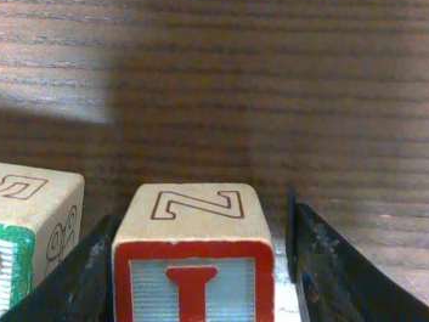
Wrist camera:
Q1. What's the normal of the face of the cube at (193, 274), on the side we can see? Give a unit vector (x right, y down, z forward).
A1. [0.06, 0.25, -0.97]

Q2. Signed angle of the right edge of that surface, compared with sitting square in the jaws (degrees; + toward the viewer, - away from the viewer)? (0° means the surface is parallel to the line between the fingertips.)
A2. -1

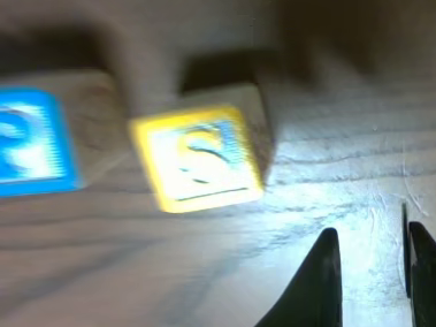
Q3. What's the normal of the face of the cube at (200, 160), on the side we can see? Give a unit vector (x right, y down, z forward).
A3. [-0.19, 0.38, -0.91]

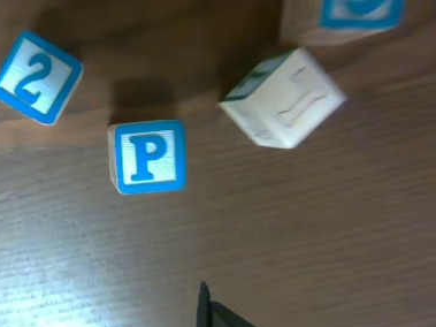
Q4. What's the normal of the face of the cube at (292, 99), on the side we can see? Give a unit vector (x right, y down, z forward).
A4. [0.34, 0.11, -0.93]

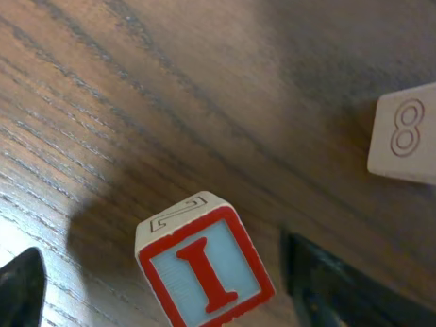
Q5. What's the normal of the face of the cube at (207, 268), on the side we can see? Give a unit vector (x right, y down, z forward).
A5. [0.23, 0.02, -0.97]

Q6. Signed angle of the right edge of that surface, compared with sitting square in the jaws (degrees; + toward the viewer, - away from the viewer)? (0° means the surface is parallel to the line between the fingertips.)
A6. -2

